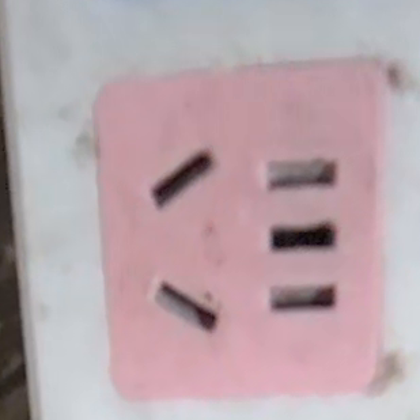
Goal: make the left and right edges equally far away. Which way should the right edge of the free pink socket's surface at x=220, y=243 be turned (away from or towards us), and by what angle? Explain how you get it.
Normal (right, down, forward): x=-0.11, y=-0.12, z=-0.99
Result: turn it 6° away from us
